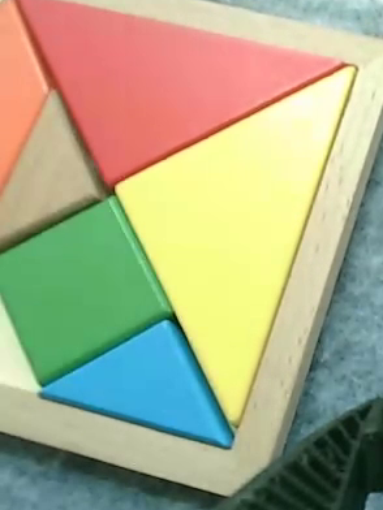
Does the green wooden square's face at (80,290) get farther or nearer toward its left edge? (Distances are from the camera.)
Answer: farther
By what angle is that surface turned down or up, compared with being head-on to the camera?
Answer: up by 15 deg
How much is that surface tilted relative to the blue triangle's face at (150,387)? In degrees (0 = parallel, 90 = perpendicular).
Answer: 2 deg
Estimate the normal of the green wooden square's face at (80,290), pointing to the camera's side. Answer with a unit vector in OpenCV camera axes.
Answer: x=-0.37, y=-0.29, z=-0.88
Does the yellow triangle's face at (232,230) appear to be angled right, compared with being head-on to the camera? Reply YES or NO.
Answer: NO
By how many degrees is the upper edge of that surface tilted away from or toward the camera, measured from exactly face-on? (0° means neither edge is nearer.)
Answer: away by 20 deg
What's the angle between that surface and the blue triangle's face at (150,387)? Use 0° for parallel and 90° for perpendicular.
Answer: 2 deg
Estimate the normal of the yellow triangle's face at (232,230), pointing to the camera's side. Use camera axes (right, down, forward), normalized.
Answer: x=-0.35, y=-0.29, z=-0.89
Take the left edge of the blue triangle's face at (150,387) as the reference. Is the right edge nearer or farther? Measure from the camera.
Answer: nearer
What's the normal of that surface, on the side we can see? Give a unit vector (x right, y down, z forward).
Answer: x=-0.37, y=-0.26, z=-0.89
